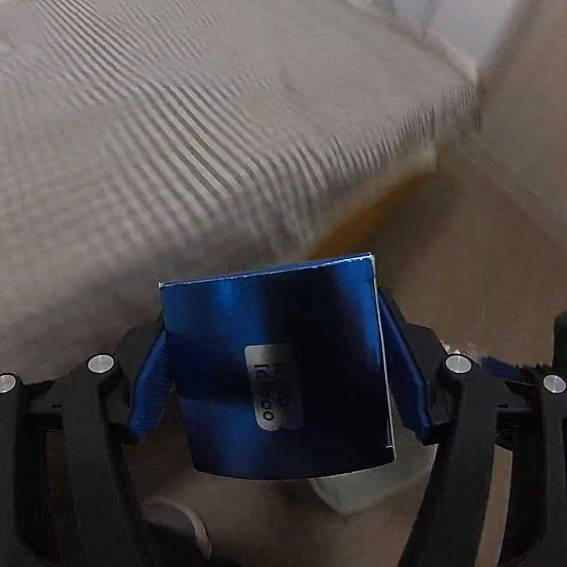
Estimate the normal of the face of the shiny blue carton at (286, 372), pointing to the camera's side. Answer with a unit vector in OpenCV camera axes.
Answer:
[-0.12, -0.02, -0.99]
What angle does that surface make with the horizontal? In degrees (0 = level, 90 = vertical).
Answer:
36 degrees.
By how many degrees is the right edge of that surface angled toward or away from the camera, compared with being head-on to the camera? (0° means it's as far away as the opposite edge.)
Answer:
7 degrees toward.
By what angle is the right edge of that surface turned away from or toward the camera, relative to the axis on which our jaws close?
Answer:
8 degrees toward.
